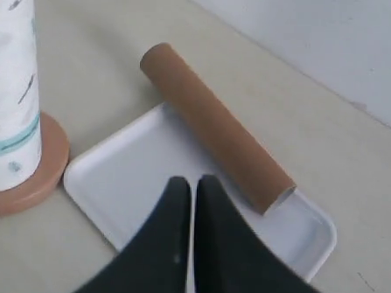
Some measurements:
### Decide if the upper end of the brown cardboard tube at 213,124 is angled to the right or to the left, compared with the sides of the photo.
Left.

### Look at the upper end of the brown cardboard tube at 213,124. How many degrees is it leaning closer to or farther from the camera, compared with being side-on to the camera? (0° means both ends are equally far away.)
Farther by 21°.

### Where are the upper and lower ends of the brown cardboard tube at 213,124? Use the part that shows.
150,49 and 278,202

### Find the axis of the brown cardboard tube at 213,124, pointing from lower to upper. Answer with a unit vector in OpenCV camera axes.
x=-0.59, y=-0.74, z=0.32

